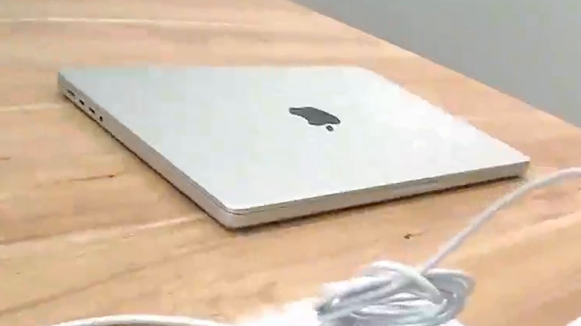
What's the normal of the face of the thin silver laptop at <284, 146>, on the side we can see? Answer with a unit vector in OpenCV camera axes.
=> x=0.20, y=-0.90, z=-0.38
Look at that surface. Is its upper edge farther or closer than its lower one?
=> Farther
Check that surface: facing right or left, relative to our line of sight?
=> Right
